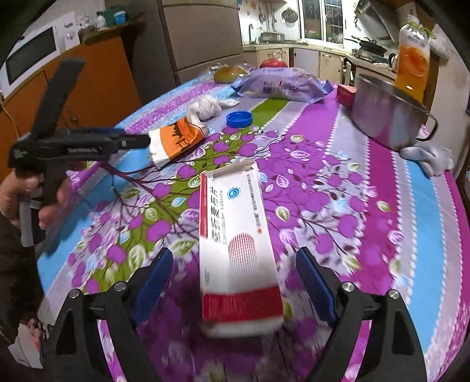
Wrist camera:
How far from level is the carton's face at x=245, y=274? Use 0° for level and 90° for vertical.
8°

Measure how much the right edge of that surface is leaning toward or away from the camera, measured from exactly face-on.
Toward the camera by 12°

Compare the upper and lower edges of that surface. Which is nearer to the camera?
The lower edge

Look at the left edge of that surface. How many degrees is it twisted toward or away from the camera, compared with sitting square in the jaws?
Away from the camera by 14°

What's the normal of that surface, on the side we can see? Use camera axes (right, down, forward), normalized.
(-0.25, -0.61, -0.75)

